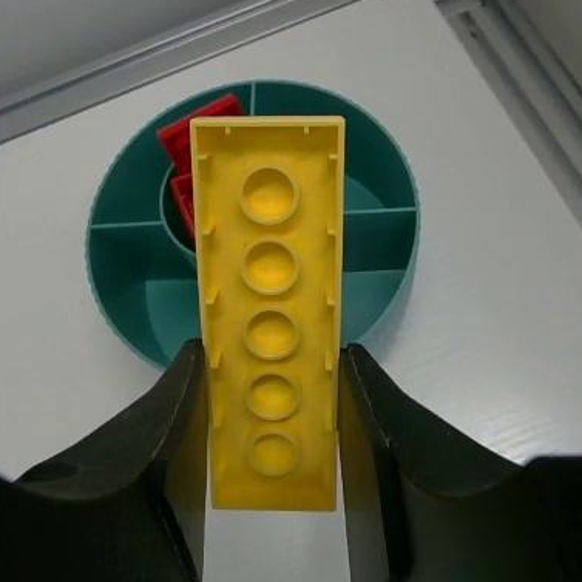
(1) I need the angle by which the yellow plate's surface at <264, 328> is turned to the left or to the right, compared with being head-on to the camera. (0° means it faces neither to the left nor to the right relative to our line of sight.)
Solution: 0 degrees.
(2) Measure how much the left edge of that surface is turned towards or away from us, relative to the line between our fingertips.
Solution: 1 degree towards.
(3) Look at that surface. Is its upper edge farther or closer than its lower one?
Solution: Closer.
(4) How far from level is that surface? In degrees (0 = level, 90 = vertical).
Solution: 38 degrees.
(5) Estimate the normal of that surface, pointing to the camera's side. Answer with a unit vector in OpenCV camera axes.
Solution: (0.03, 0.28, -0.96)
